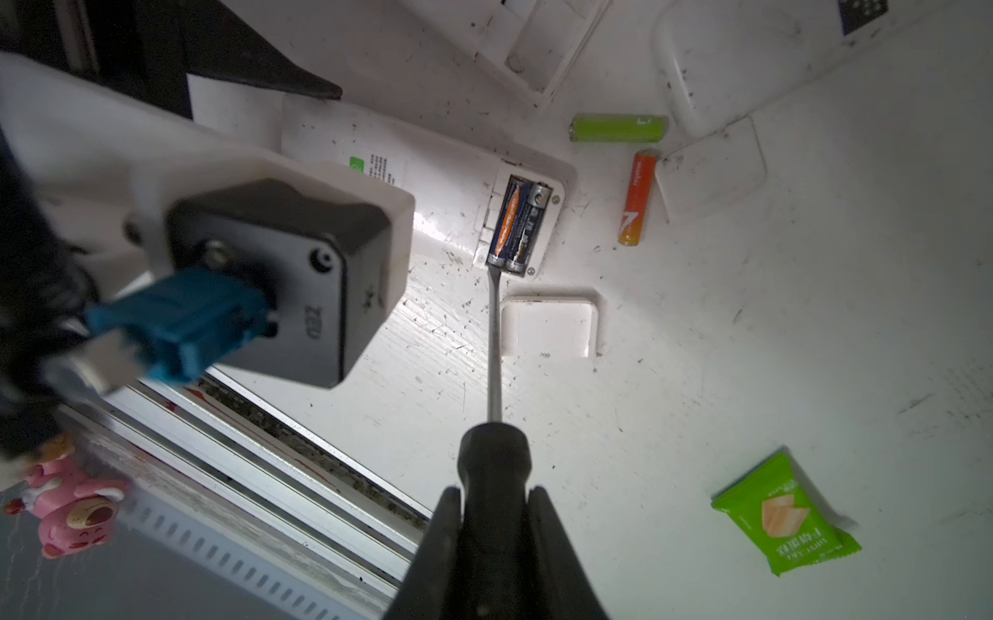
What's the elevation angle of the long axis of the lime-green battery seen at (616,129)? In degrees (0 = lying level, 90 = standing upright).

2 deg

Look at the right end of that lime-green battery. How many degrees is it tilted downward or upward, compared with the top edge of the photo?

2 deg downward

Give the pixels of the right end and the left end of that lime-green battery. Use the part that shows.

(666,130) and (569,127)

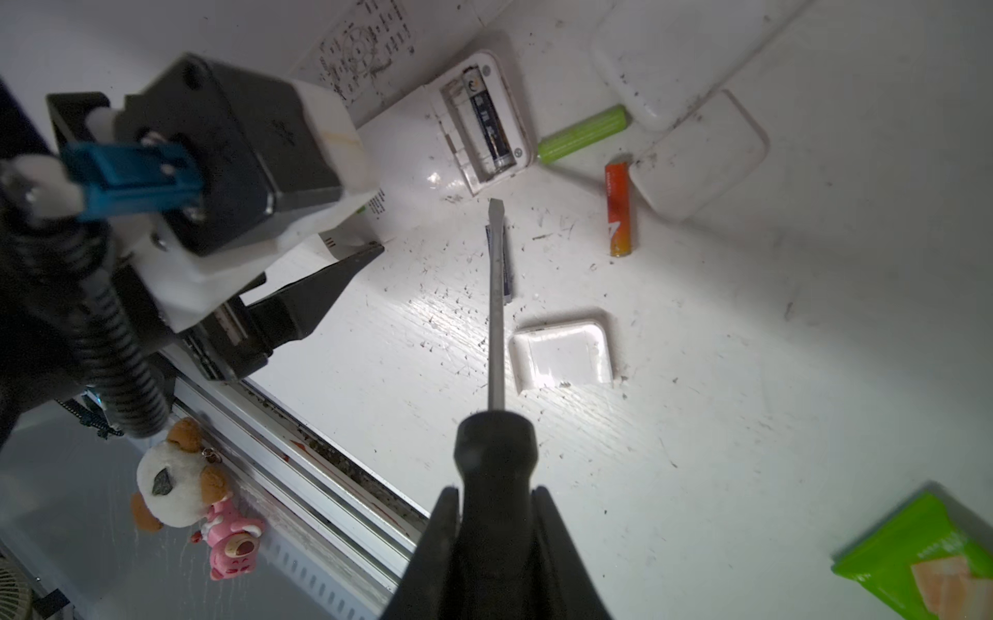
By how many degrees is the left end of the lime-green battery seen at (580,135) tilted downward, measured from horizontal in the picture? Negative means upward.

24

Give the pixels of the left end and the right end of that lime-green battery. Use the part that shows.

(537,155) and (627,114)

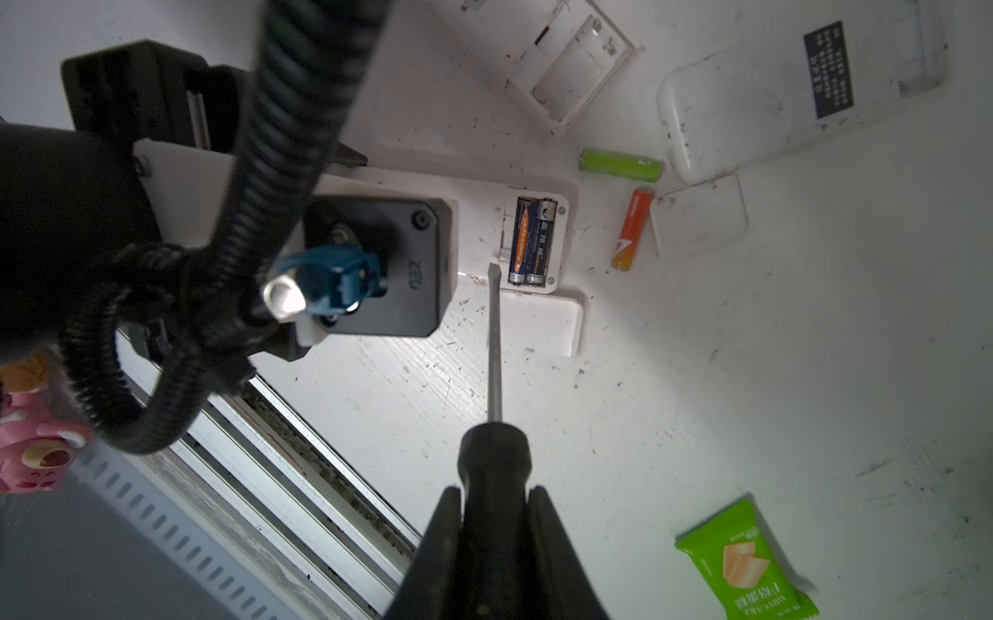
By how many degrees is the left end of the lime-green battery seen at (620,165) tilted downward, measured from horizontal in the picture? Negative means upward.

-11

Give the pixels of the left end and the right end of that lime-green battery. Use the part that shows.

(580,157) and (662,174)

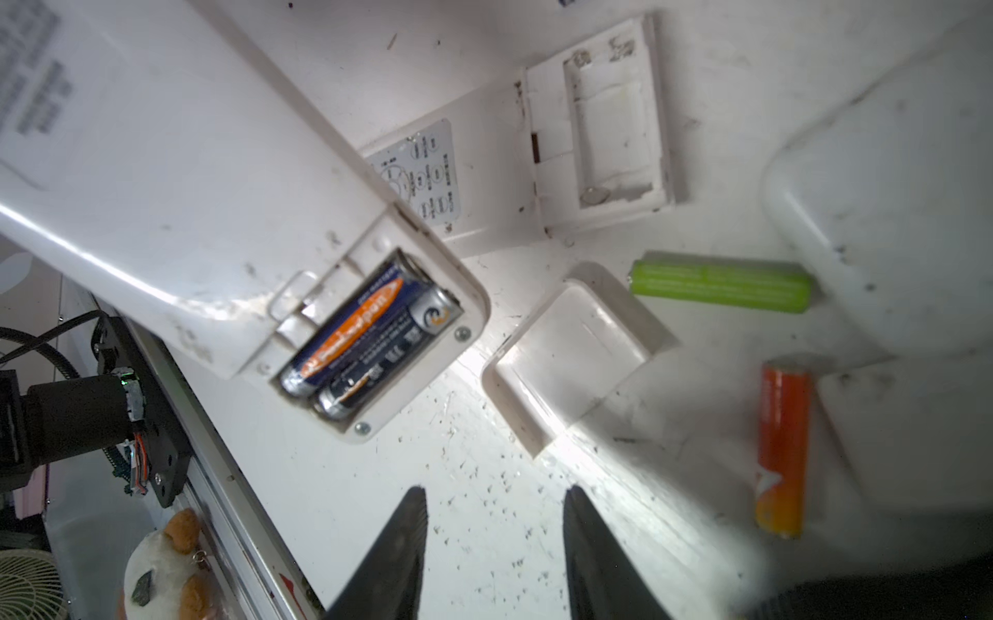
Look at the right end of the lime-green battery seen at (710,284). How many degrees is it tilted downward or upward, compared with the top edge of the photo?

5 deg downward

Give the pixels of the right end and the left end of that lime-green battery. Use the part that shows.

(811,293) and (629,277)

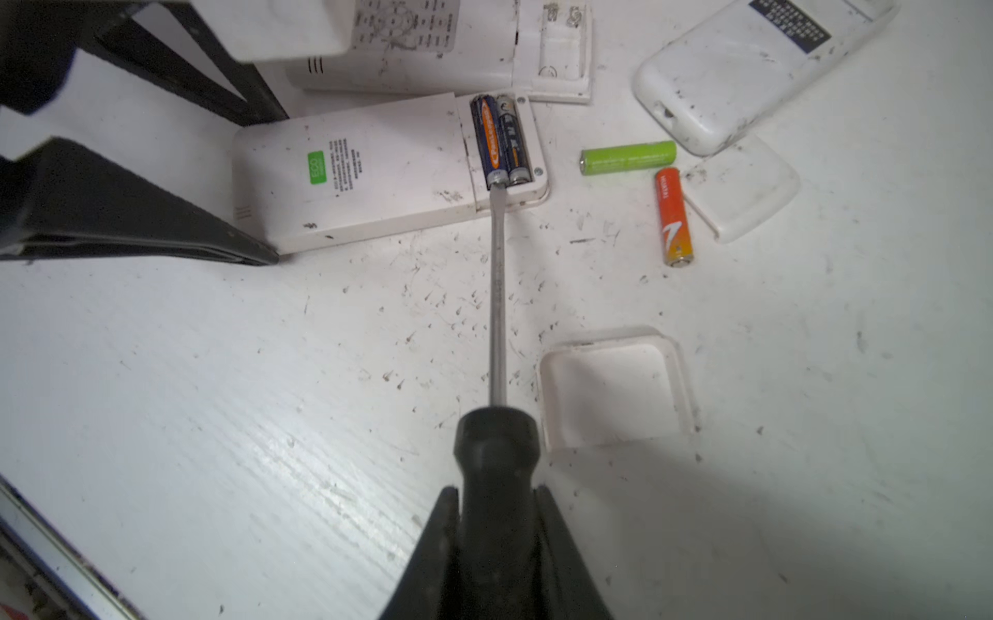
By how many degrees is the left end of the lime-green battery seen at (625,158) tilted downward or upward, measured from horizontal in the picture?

6 deg downward

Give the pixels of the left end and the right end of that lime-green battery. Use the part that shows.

(579,163) and (676,153)

